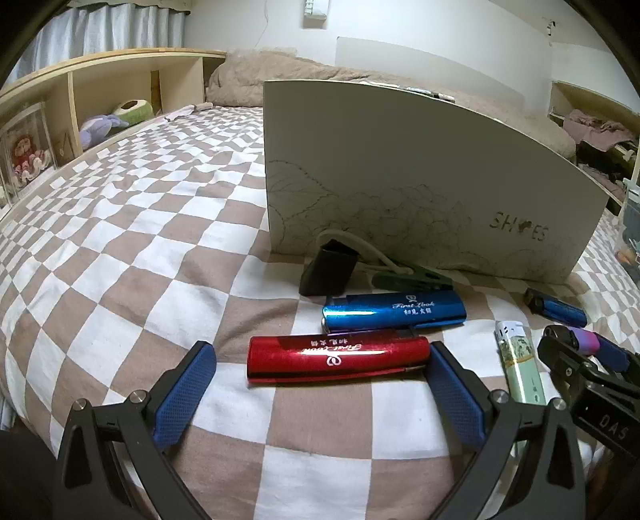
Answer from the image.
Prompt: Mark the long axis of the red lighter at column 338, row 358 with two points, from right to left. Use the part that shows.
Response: column 430, row 347 and column 245, row 360

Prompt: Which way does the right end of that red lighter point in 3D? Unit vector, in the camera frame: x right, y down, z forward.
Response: [0.99, -0.01, 0.11]

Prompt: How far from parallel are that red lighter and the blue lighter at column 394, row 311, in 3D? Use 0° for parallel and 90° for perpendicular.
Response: 1°

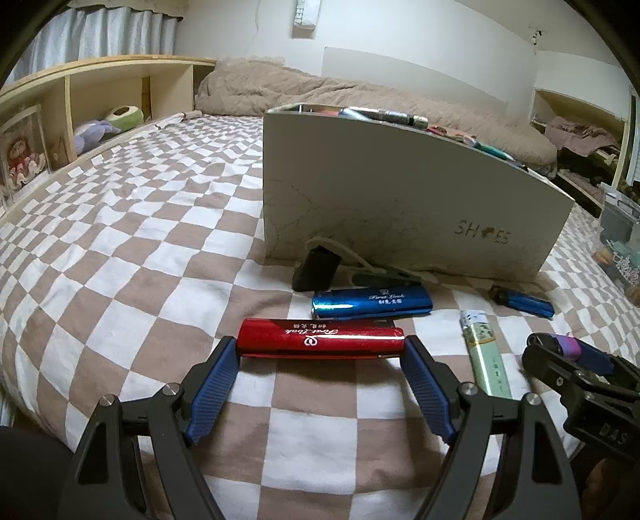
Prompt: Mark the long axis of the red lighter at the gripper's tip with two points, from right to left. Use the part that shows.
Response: column 404, row 340 and column 236, row 335

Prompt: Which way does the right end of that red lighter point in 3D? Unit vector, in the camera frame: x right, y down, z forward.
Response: [1.00, 0.02, -0.04]

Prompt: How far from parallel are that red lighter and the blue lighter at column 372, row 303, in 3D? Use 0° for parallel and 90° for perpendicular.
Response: 11°

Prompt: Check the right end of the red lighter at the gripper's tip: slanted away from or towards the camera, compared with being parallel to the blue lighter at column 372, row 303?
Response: towards

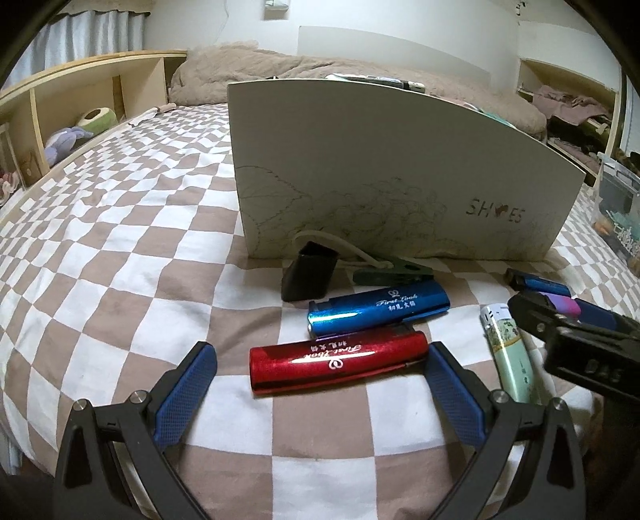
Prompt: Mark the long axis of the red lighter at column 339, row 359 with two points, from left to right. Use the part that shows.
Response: column 249, row 373 and column 426, row 337

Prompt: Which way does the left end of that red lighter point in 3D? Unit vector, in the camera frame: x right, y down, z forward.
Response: [-0.98, 0.12, -0.18]

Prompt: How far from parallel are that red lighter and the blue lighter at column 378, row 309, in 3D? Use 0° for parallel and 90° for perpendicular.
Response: 1°

